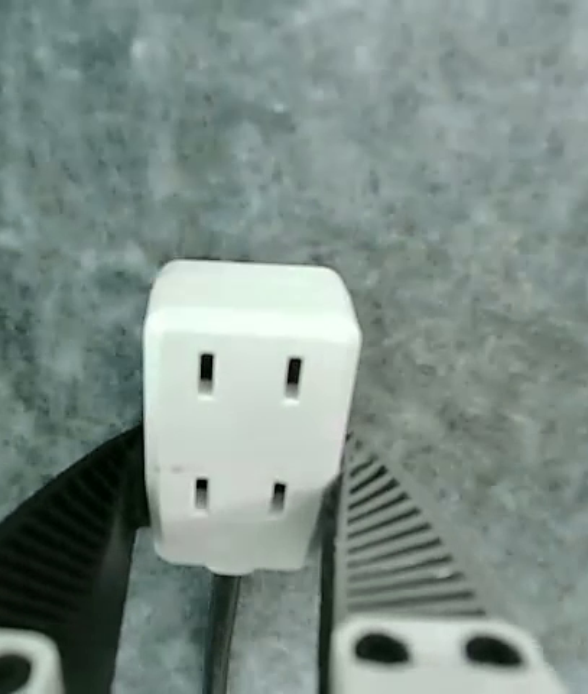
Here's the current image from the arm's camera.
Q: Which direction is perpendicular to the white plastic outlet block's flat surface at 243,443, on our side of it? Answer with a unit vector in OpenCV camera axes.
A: [0.08, 0.51, -0.86]
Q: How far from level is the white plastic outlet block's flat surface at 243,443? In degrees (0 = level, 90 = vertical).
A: 8 deg
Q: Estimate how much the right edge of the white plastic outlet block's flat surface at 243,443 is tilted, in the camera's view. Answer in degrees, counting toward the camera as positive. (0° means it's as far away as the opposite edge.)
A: -1
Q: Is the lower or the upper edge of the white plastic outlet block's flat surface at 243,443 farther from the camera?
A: lower
